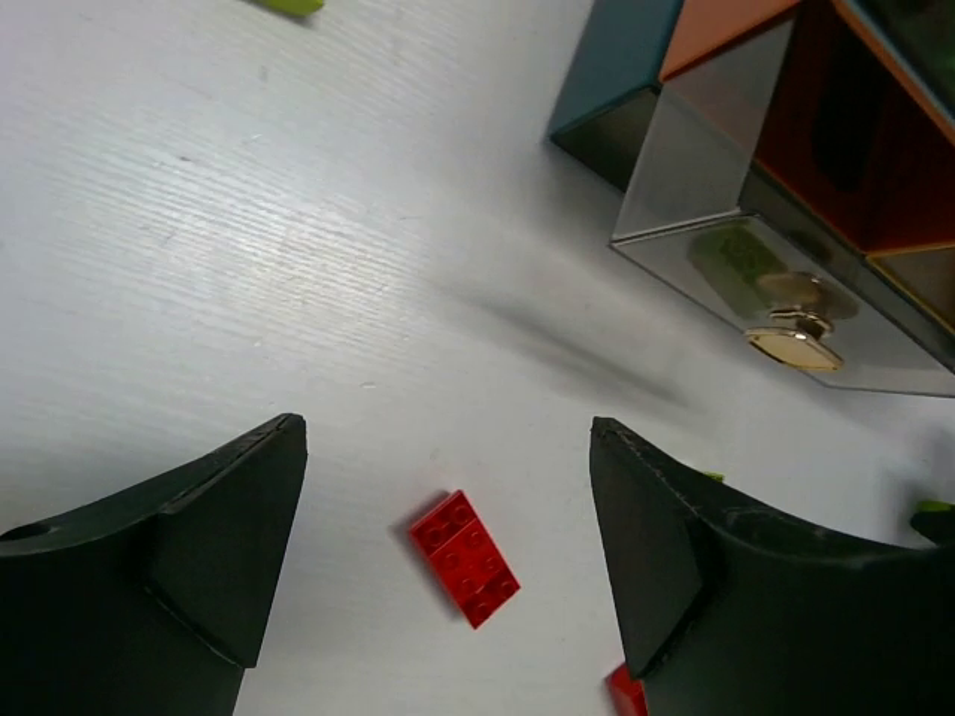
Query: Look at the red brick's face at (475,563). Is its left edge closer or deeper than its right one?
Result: Closer
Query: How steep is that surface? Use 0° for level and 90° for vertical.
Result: 2 degrees
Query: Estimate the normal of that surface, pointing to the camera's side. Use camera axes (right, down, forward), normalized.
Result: x=0.43, y=0.00, z=-0.90
